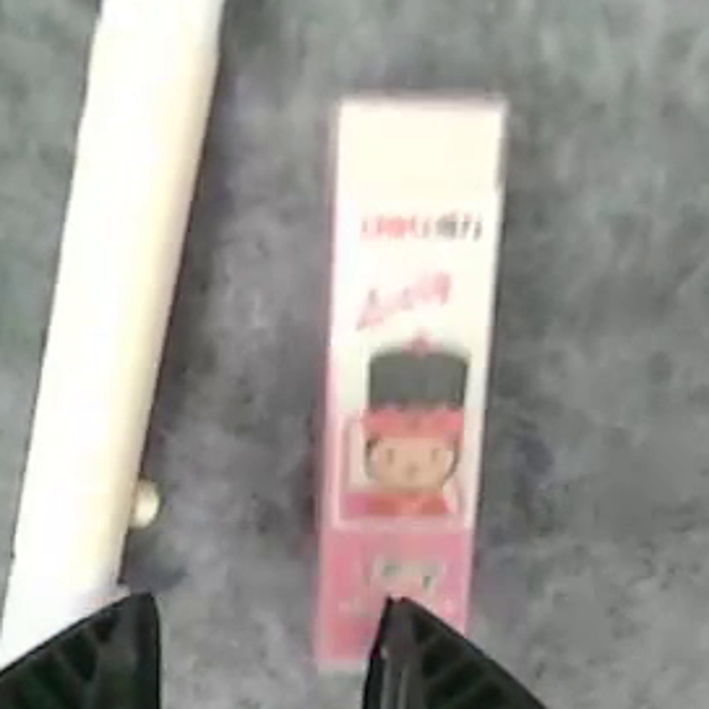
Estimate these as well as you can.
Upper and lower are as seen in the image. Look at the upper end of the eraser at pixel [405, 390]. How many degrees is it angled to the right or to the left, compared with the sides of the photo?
right by 4°
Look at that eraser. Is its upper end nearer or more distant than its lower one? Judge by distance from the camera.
nearer
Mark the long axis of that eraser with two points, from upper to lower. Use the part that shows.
[425, 95] and [385, 675]
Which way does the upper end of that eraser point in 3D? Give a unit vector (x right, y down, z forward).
x=0.05, y=-0.96, z=-0.26
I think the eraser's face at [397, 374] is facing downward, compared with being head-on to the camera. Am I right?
yes
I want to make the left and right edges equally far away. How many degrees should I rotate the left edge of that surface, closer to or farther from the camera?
turn it farther from the camera by 7°
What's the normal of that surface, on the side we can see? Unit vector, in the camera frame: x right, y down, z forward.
x=0.09, y=0.27, z=-0.96
